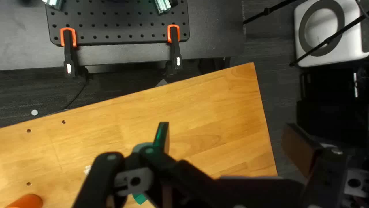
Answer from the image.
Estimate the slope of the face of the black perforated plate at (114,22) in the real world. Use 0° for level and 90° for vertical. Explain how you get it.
Normal (right, down, forward): x=0.25, y=0.09, z=-0.96
Up: x=0.22, y=0.07, z=-0.97
Result: 2 deg

